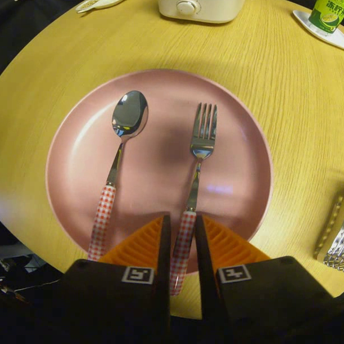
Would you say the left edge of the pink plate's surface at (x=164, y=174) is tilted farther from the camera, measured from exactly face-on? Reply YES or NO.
YES

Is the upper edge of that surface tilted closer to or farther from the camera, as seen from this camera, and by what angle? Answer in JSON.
{"direction": "farther", "degrees": 6}

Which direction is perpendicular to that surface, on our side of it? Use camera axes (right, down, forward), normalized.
(-0.14, -0.12, -0.98)

